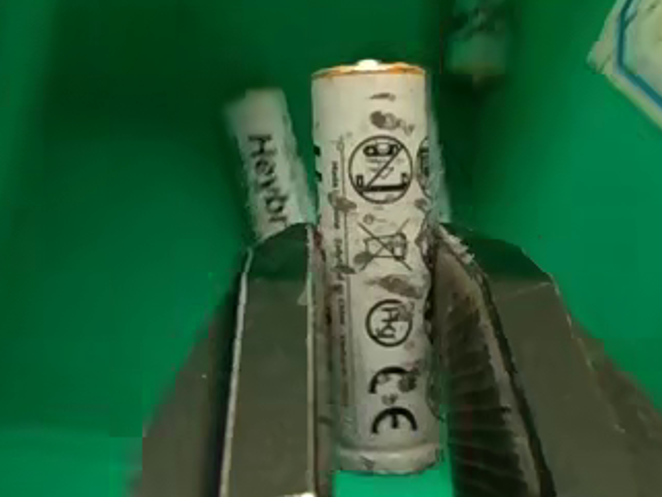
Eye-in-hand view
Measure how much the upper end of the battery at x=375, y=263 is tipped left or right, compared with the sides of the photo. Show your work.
Ends: upper x=367, y=62; lower x=384, y=473
Result: 2° left

